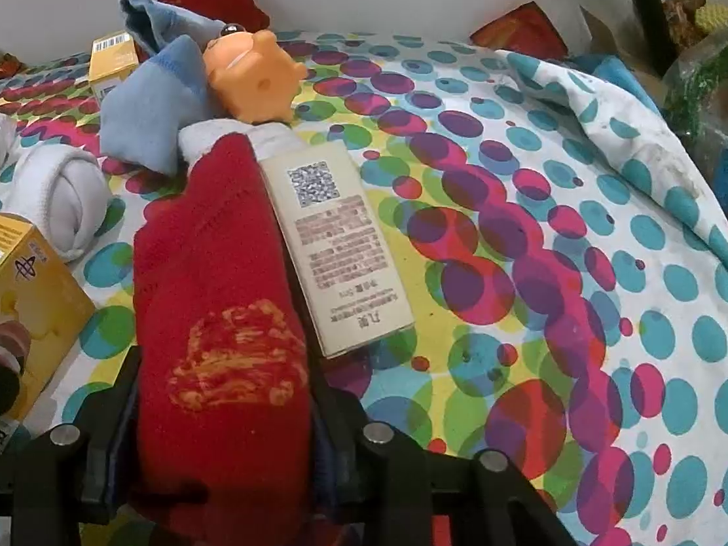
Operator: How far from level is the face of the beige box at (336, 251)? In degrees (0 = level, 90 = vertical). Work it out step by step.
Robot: Normal (right, down, forward): (0.27, -0.21, -0.94)
Up: (0.09, -0.59, -0.80)
Result: 26 degrees
